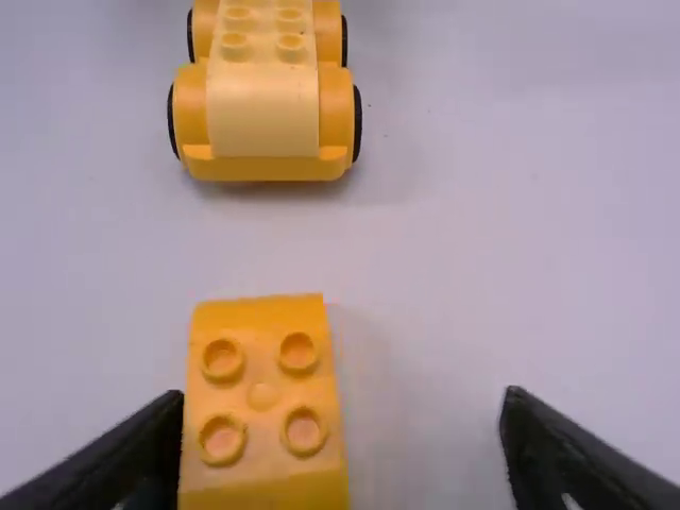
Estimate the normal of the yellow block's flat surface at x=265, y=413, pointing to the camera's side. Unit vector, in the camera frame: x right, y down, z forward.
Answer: (0.08, -0.54, -0.83)
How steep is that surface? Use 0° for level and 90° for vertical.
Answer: 1 degree.
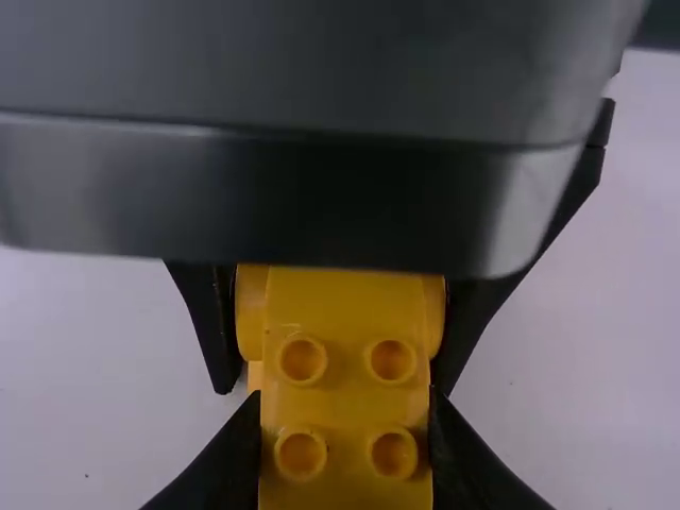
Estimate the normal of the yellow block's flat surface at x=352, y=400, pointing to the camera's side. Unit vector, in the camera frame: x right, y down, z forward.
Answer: (0.04, -0.25, -0.97)
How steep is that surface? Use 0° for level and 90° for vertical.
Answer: 2 degrees.
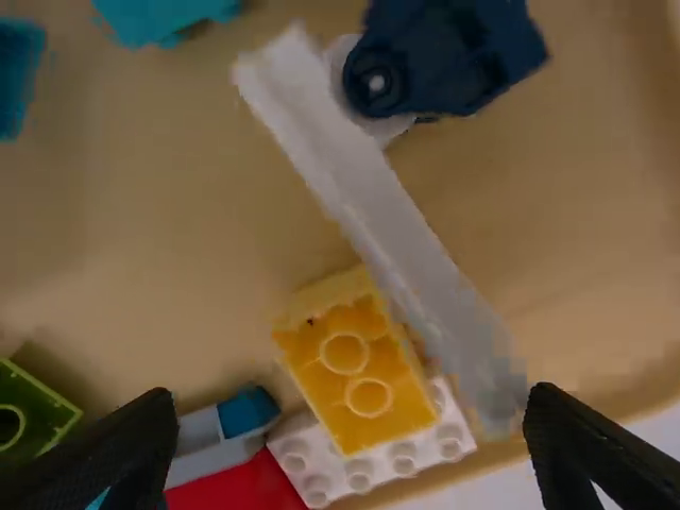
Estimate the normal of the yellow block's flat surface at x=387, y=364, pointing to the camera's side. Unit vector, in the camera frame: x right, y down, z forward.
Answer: (-0.05, 0.23, -0.97)
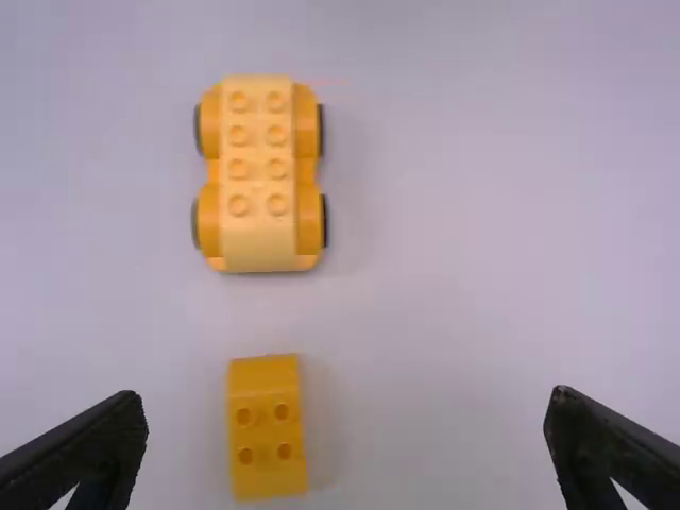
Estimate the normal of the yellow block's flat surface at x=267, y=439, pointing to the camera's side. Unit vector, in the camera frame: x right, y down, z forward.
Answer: (0.15, -0.11, -0.98)
